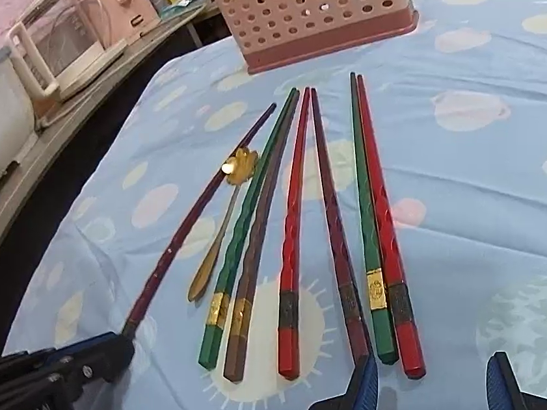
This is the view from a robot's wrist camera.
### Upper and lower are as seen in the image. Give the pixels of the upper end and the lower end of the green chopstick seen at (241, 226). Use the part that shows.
(294, 88) and (205, 369)

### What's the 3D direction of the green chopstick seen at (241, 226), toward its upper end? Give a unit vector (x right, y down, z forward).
[0.20, -0.71, 0.67]

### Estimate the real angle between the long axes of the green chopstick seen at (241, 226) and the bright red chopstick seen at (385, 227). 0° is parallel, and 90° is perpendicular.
10 degrees

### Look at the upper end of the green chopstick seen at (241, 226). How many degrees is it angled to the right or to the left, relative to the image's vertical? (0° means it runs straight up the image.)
18 degrees right

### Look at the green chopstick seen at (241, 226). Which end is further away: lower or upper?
upper

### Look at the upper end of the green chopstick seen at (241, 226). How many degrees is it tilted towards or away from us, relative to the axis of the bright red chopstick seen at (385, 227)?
7 degrees towards

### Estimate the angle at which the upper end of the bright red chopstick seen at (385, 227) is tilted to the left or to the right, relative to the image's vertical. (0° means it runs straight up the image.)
10 degrees left

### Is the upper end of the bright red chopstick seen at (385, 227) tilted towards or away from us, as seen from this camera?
away

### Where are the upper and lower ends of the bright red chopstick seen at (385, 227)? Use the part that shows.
(359, 75) and (415, 379)

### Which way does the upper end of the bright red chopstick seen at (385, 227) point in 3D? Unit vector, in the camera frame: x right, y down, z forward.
[0.06, -0.66, 0.75]

